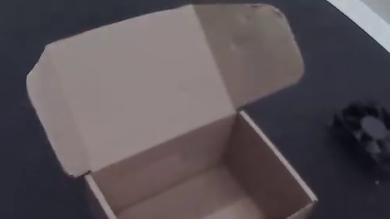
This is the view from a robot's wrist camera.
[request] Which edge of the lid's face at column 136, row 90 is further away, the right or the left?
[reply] right
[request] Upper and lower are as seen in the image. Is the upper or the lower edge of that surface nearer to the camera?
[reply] lower
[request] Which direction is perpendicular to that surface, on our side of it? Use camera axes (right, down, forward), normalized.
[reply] [0.44, -0.14, -0.89]
